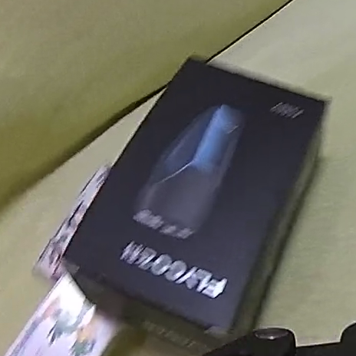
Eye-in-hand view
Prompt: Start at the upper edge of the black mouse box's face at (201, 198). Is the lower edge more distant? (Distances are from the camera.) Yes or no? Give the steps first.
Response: Normal (right, down, forward): [-0.08, -0.58, -0.81]
Result: no

